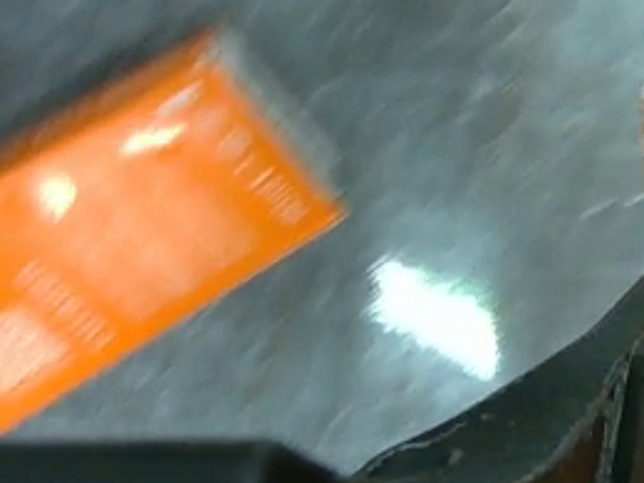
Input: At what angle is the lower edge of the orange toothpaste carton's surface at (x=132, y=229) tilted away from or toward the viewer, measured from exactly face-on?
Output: 18° away
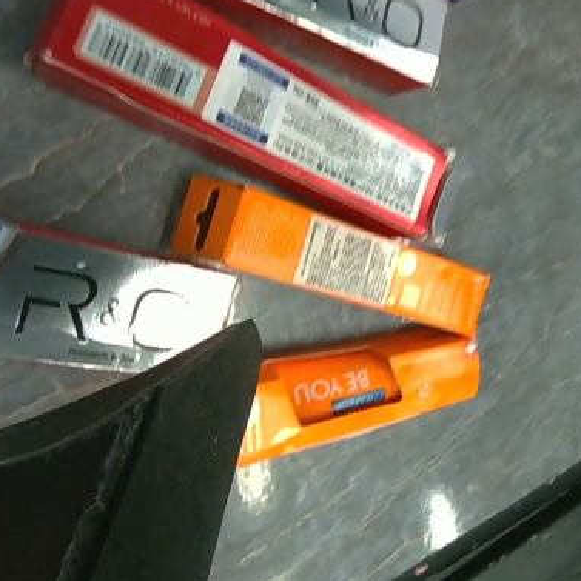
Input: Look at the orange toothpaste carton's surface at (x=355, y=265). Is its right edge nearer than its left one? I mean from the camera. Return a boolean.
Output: False
